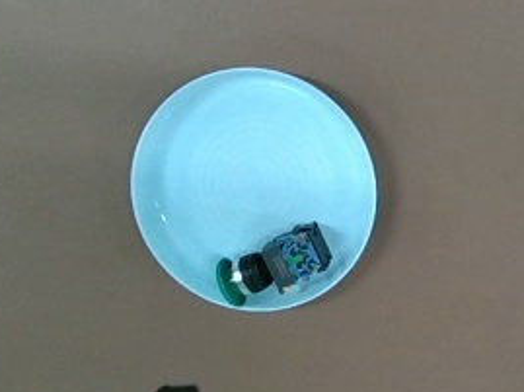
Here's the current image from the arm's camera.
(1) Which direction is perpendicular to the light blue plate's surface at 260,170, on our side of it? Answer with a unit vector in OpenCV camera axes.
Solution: (-0.31, 0.22, -0.92)
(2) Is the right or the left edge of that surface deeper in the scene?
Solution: Left
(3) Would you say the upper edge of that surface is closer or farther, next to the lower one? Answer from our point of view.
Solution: Closer
